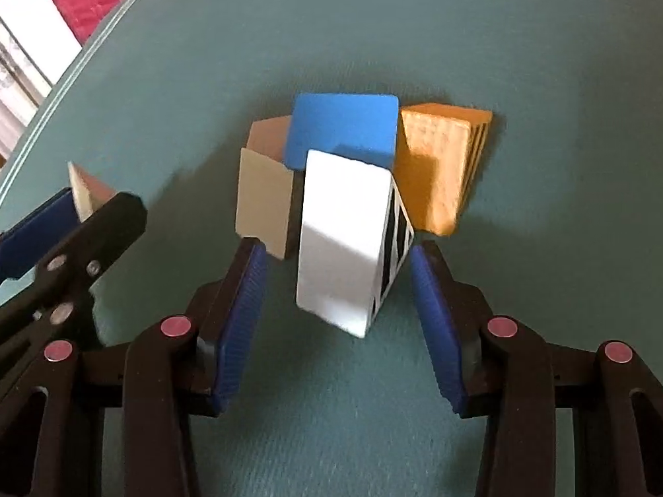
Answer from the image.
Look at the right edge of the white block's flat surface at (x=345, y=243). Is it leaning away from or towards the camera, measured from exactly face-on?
Towards
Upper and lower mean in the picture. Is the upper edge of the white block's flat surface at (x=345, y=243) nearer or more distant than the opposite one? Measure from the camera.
Nearer
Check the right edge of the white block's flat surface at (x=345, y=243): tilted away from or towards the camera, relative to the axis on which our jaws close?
Towards
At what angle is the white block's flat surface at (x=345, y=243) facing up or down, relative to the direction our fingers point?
7° up
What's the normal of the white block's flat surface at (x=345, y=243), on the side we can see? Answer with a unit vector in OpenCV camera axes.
(-0.55, 0.32, -0.77)
